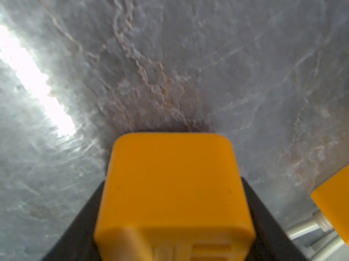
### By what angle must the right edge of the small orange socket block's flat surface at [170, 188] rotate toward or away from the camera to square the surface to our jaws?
Turn it toward the camera by 2°.

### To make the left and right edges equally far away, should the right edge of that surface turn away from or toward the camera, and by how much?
Turn it toward the camera by 3°.

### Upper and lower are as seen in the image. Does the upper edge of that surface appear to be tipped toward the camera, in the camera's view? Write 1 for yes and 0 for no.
0

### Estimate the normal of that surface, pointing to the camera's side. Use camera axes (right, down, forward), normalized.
x=0.06, y=-0.58, z=-0.81

